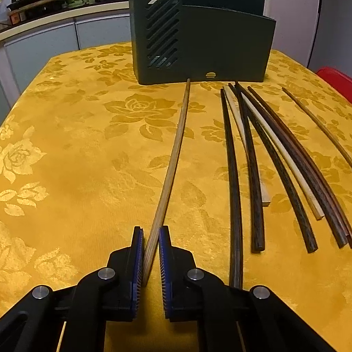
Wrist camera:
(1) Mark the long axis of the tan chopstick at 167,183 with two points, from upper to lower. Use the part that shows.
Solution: 191,79 and 141,286
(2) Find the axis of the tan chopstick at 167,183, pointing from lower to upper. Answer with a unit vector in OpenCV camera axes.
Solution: (0.16, -0.74, 0.66)
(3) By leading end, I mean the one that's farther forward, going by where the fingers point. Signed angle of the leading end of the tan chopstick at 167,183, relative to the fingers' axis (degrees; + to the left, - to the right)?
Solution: -17
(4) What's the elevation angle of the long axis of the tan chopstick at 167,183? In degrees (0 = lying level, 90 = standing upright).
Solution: 0°
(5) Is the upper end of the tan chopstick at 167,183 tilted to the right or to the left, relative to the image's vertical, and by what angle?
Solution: To the right by 14°
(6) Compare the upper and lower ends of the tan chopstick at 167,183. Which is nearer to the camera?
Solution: The lower end
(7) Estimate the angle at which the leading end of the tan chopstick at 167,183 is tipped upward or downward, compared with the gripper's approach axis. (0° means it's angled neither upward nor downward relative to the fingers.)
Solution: Upward by 36°
